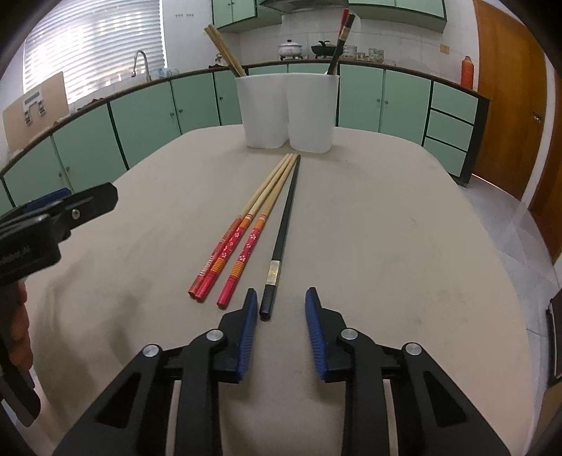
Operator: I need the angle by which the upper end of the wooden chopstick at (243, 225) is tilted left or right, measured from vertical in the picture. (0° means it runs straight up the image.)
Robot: 33° right
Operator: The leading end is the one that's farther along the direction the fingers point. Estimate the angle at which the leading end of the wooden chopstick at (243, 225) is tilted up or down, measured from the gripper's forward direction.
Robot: 29° up
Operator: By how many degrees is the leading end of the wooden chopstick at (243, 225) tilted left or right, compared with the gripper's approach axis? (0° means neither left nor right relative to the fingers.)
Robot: 19° right
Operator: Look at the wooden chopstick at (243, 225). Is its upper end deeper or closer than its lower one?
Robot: deeper
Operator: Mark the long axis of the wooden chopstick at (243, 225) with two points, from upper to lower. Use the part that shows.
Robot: (293, 153) and (197, 300)
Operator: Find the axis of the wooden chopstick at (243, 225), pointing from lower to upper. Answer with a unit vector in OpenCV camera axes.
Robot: x=0.29, y=-0.62, z=0.73
